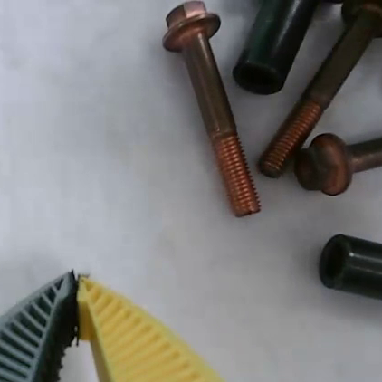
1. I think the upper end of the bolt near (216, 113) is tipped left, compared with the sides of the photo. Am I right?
Yes
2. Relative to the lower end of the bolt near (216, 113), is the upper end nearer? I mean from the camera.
No
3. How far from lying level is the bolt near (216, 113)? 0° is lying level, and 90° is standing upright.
6°
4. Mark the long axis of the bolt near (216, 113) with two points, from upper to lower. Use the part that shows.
(180, 4) and (249, 214)
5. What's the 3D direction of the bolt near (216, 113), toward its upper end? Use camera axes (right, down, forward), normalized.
[-0.30, -0.95, 0.08]
